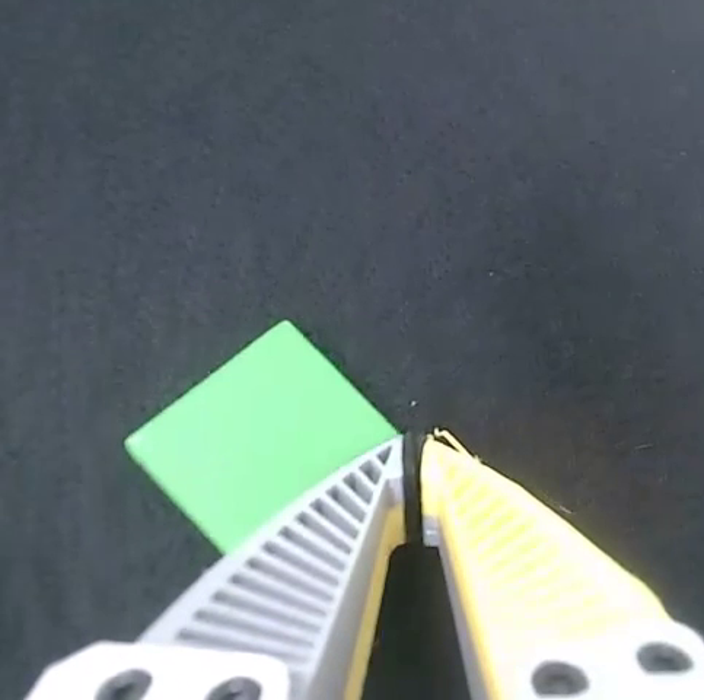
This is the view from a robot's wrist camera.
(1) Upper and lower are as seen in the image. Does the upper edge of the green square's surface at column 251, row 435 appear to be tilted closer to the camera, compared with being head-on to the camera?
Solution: no
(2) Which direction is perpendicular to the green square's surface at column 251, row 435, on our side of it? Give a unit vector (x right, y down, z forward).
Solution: [0.09, -0.30, -0.95]
